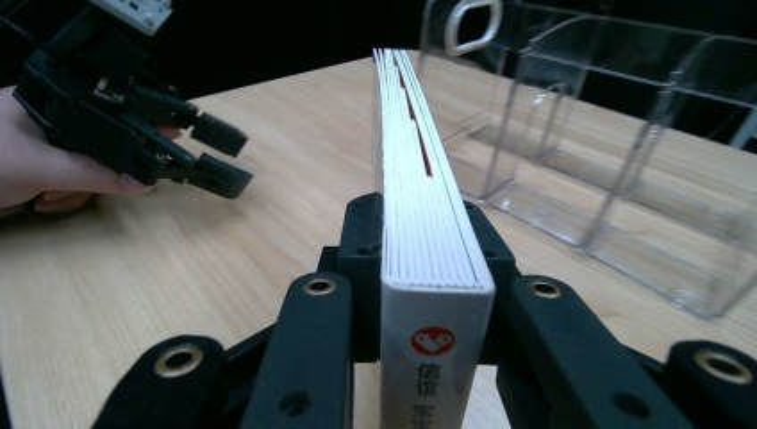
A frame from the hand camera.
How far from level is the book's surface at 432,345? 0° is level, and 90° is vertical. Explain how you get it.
Normal (right, down, forward): x=0.00, y=0.51, z=-0.86
Up: x=0.04, y=-0.79, z=-0.61
Result: 83 deg.
